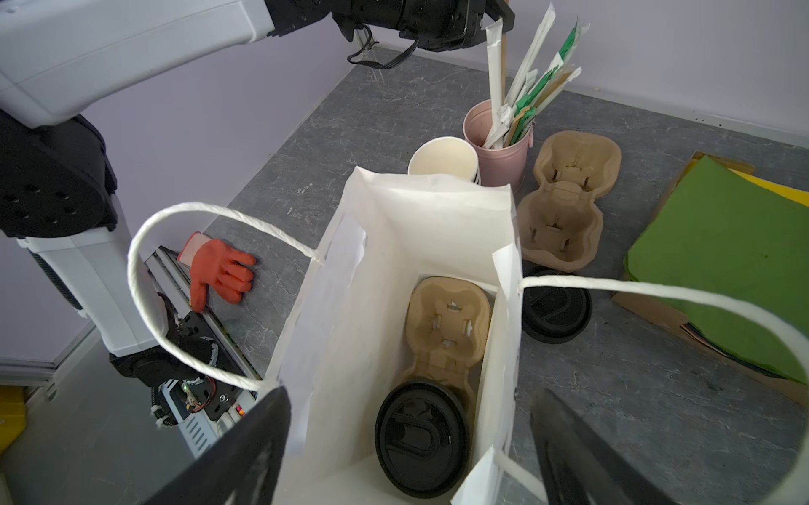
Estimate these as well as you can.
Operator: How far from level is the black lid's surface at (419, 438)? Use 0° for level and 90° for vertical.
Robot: 6°
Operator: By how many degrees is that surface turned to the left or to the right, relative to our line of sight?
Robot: left by 8°
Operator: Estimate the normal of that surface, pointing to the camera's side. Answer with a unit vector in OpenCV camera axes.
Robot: (-0.19, -0.36, -0.91)
